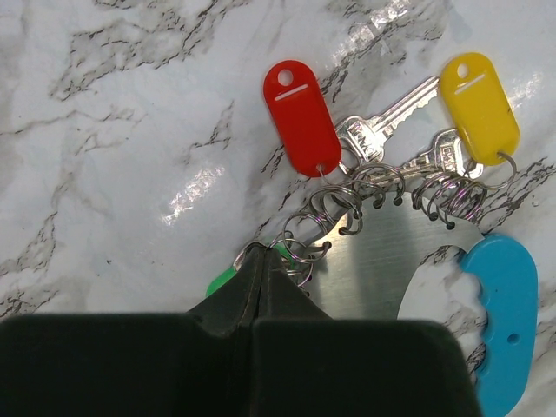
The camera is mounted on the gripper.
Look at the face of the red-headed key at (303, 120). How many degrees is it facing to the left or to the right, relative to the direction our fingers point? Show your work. Normal (right, down, forward): [-0.02, 0.28, -0.96]
Fingers: [0.00, -0.76, 0.65]
Result: 1° left
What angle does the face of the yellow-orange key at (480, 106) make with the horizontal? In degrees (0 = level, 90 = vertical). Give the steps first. Normal (right, down, forward): [-0.02, 0.27, -0.96]
Up: [0.00, 0.29, -0.96]
Result: 2°
